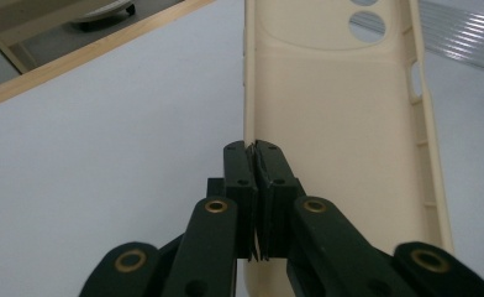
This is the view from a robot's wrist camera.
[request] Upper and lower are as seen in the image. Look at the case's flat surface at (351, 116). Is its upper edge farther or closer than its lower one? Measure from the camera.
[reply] farther
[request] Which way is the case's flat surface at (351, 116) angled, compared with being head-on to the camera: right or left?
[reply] right
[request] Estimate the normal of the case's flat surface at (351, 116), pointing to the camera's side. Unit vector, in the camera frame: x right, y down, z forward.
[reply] [0.09, -0.20, -0.98]
